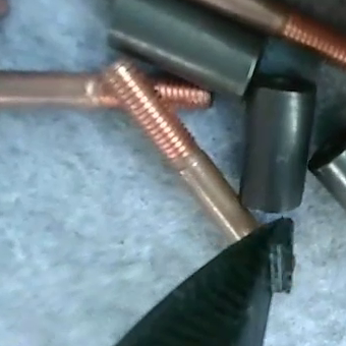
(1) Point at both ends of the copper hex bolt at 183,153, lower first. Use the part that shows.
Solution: 246,236 and 113,63
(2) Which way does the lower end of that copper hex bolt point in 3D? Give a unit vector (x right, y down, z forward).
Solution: [0.58, 0.76, 0.29]
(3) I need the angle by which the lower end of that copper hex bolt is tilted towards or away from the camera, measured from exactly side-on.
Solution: Away by 16°.
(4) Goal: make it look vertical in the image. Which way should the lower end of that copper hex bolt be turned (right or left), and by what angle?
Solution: Turn it left by 38°.
